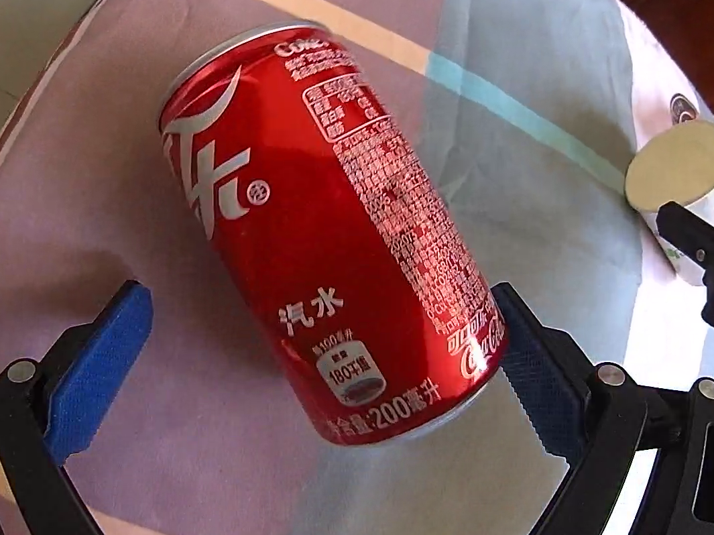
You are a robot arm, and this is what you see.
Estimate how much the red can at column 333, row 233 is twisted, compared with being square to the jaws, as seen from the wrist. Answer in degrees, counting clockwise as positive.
-31
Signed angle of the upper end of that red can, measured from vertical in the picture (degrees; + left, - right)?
28
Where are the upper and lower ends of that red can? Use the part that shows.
column 231, row 40 and column 436, row 424
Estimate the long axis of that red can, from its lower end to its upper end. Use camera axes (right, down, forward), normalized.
(-0.47, -0.88, -0.05)
